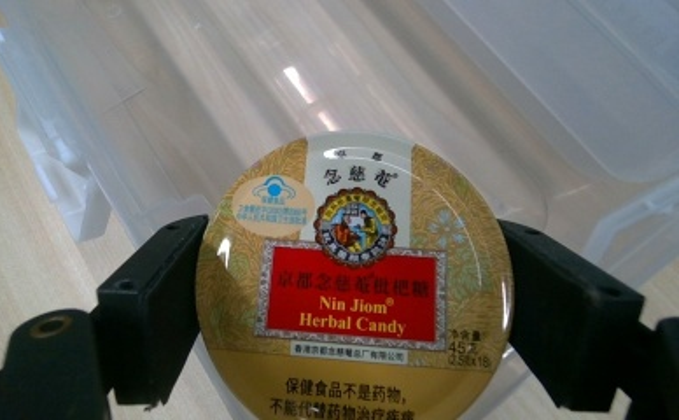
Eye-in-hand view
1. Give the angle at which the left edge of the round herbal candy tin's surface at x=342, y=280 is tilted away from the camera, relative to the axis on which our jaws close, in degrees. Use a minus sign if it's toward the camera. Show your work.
Normal (right, down, forward): (0.02, -0.18, -0.98)
Line between the fingertips: (1.00, 0.01, 0.09)
Result: 4
